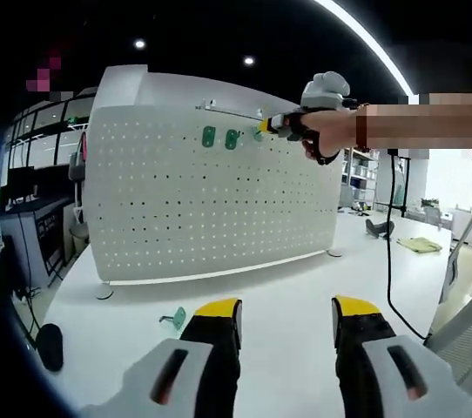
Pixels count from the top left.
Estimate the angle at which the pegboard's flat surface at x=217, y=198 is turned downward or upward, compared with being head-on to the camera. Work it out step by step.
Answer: Normal (right, down, forward): x=0.37, y=0.19, z=-0.91
Result: 9° down
